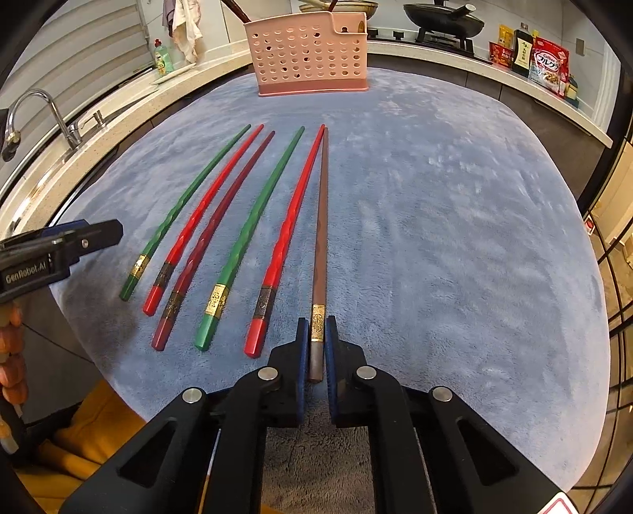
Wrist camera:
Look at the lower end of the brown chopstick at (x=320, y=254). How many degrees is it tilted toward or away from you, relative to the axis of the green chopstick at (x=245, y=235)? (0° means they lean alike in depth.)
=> Toward me by 1 degree
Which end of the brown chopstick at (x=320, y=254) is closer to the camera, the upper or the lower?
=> The lower end
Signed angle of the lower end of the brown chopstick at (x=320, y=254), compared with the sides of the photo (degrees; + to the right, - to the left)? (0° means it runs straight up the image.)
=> -3
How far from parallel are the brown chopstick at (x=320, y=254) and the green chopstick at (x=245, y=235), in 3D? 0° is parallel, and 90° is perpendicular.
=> 9 degrees
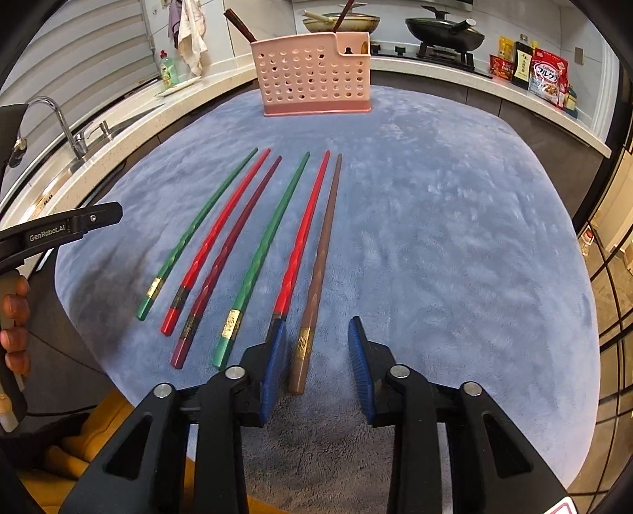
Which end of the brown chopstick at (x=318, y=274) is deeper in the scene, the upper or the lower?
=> The upper end
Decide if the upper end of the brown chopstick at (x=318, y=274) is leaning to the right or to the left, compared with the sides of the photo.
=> To the right
